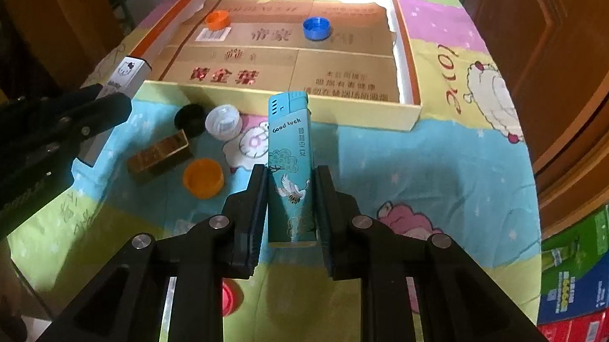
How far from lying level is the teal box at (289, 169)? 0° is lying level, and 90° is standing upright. 4 degrees
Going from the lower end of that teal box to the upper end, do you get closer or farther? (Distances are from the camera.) farther
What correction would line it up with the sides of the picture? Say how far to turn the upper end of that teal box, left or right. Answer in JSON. {"turn": "right", "degrees": 1}
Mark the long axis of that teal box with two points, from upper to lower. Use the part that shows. (287, 91) and (291, 246)
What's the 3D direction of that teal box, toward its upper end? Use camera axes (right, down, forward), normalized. [-0.05, -0.93, 0.37]
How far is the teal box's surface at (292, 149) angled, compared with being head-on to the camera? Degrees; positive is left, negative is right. 11
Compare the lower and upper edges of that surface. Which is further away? upper
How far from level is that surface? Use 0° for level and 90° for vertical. 7 degrees
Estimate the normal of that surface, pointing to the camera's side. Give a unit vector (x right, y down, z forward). [-0.13, -0.37, -0.92]
